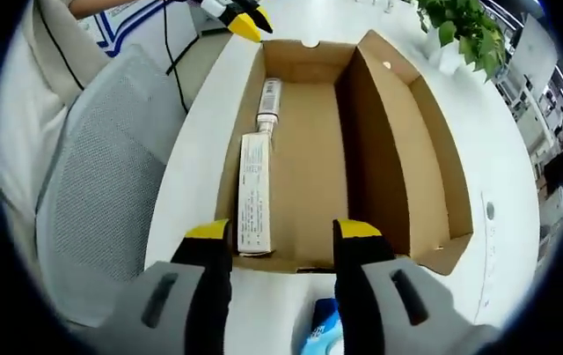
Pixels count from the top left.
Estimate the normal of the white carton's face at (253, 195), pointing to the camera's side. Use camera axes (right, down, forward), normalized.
[0.00, -0.37, -0.93]
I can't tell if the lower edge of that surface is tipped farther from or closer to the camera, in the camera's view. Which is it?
closer to the camera
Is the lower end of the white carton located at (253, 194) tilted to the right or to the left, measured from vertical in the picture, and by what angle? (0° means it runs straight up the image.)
to the right by 2°
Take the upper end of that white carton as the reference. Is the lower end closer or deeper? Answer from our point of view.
closer
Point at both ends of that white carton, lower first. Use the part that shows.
(256, 255) and (252, 133)
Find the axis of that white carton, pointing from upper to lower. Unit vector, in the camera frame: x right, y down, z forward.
[0.08, 0.93, -0.37]
